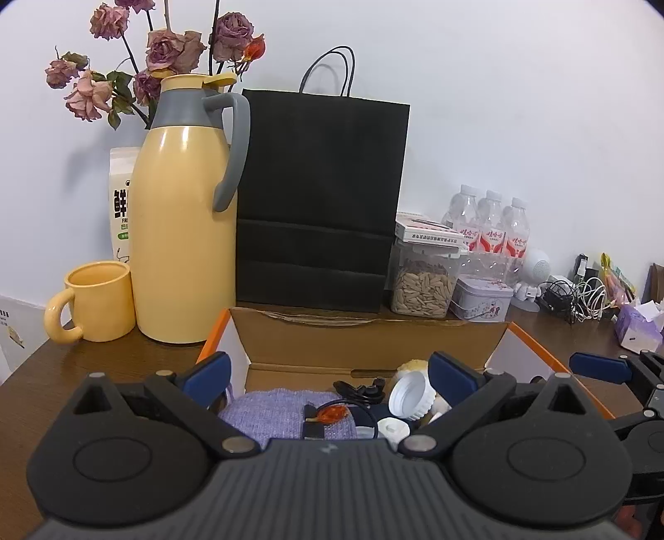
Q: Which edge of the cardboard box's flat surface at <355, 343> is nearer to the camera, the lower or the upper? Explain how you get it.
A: Normal (right, down, forward): x=0.09, y=0.32, z=-0.94
Result: the upper edge
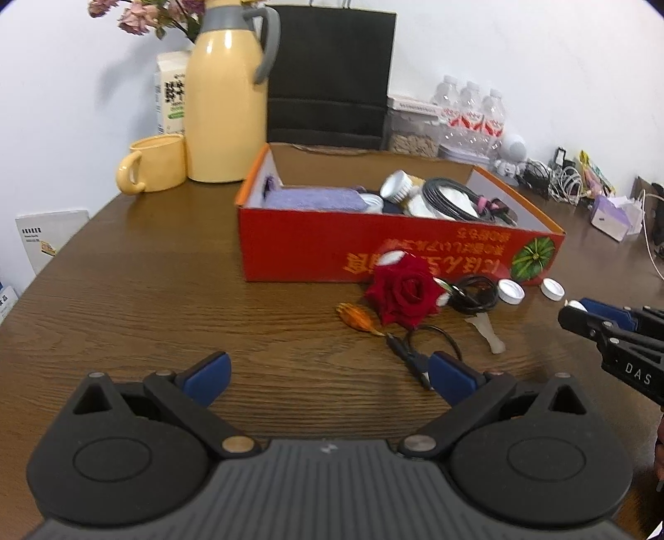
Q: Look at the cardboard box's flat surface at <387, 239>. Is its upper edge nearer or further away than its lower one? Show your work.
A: Normal (right, down, forward): x=0.09, y=0.62, z=-0.78
Result: nearer
